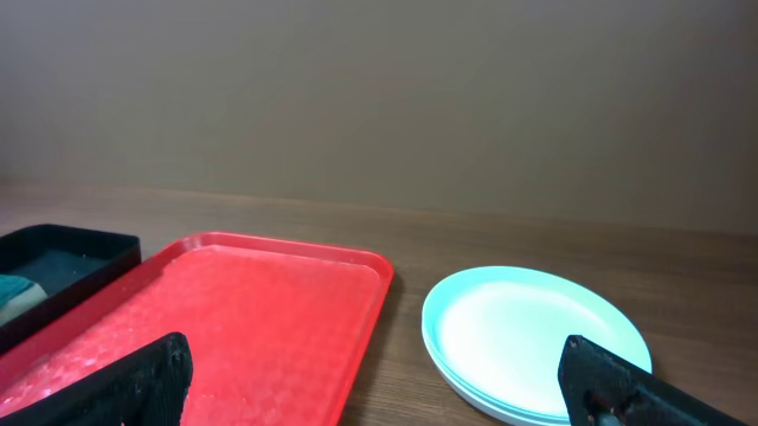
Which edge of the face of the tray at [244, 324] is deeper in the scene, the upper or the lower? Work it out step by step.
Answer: Normal (right, down, forward): [-0.01, -0.91, -0.42]
Result: upper
